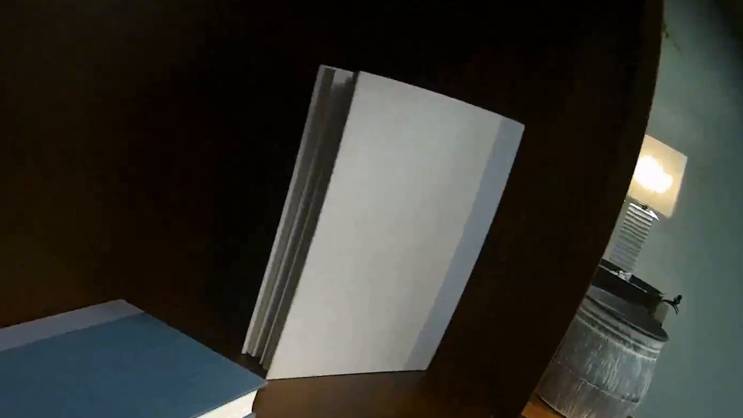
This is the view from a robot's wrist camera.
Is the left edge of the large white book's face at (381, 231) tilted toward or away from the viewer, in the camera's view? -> Toward.
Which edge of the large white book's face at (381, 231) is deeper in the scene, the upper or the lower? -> Lower.
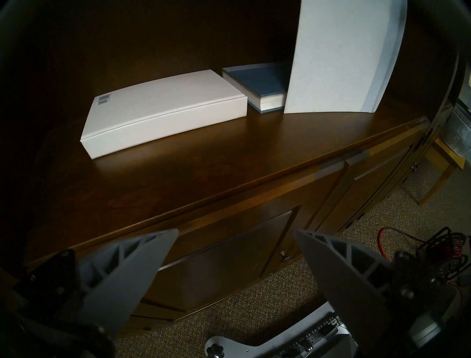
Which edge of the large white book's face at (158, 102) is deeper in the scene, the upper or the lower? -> Upper.
